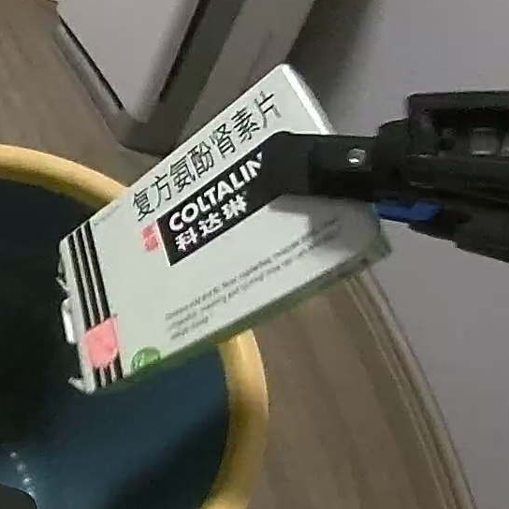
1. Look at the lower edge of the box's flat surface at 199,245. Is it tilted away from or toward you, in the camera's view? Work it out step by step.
Normal (right, down, forward): x=-0.46, y=-0.20, z=-0.86
Result: toward
